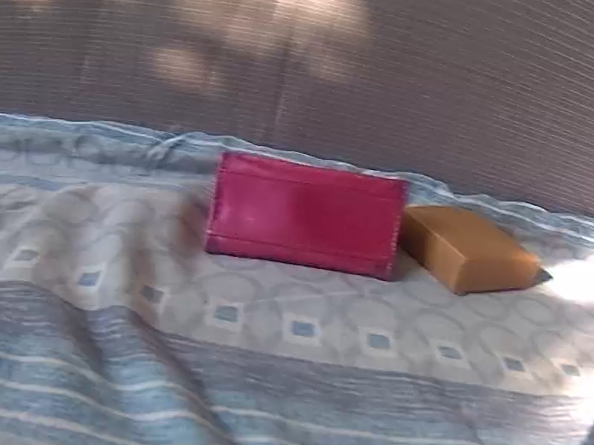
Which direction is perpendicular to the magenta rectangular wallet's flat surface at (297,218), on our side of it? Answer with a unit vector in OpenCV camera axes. x=0.05, y=-0.02, z=-1.00
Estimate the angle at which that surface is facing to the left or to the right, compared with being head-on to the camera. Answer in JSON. {"direction": "right", "degrees": 3}
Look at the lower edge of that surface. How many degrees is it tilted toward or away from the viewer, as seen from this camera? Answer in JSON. {"direction": "toward", "degrees": 2}
